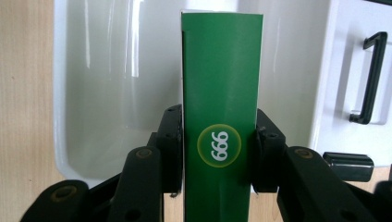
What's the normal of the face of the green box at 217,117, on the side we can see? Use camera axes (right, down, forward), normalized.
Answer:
x=0.00, y=0.17, z=-0.98
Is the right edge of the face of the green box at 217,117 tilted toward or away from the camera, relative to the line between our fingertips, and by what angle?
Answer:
0°
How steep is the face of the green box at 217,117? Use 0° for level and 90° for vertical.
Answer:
7°
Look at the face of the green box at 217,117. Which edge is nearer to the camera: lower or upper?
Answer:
upper
